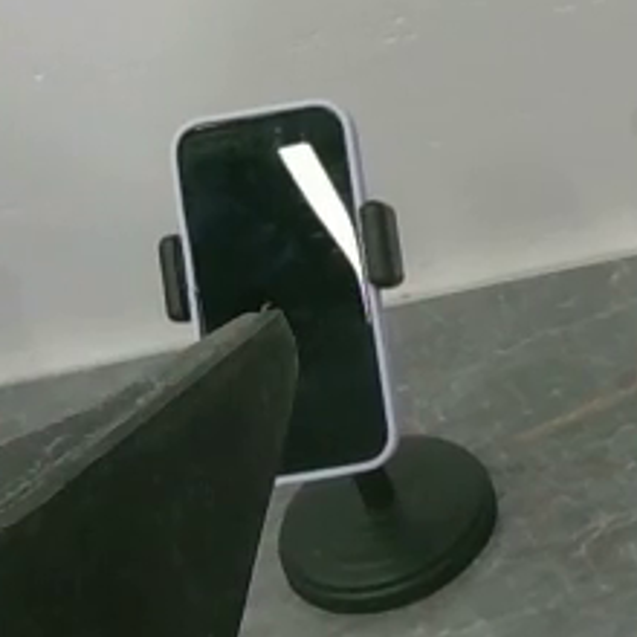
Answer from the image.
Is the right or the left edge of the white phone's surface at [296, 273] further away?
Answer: Left.
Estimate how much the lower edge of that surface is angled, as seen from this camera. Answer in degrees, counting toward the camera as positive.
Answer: -3
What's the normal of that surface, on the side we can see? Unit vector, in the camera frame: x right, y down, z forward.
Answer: (-0.25, 0.09, -0.96)
